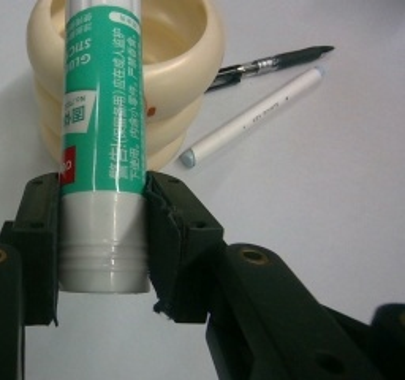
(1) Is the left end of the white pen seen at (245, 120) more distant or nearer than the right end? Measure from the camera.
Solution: Nearer
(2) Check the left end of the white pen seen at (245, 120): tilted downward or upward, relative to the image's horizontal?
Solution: Downward
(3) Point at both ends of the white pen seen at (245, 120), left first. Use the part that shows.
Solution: (182, 161) and (322, 69)
